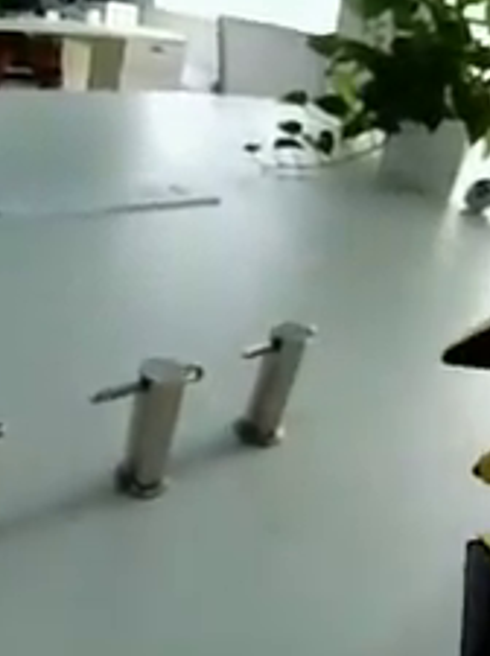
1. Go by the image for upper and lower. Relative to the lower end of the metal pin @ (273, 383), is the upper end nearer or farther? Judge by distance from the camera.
nearer
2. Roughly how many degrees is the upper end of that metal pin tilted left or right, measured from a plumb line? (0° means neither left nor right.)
2 degrees left
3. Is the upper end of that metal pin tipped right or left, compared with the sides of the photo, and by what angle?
16 degrees right
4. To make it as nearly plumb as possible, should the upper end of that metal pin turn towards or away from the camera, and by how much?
turn it 4 degrees towards the camera
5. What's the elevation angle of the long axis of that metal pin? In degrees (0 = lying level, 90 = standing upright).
85 degrees
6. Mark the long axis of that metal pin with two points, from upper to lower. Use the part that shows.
(291, 320) and (255, 445)
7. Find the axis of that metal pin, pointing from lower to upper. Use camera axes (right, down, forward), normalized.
x=0.21, y=-0.89, z=-0.41
